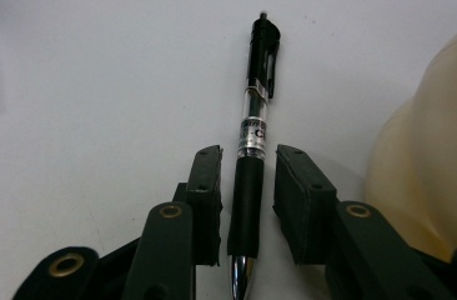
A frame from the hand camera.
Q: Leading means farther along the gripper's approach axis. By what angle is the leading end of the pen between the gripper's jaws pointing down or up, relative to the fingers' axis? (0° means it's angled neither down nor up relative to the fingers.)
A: 46 deg up
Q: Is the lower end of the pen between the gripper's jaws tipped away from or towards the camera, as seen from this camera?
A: towards
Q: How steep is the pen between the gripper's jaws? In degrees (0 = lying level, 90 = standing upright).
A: 1 deg
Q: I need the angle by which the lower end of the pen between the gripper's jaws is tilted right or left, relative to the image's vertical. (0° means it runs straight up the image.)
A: 6 deg left
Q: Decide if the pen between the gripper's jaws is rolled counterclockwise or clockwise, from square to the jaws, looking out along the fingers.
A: clockwise
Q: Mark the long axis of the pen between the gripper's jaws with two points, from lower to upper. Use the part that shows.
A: (x=235, y=299) and (x=266, y=11)
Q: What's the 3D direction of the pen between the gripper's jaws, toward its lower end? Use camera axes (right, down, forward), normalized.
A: [-0.13, 0.89, -0.44]
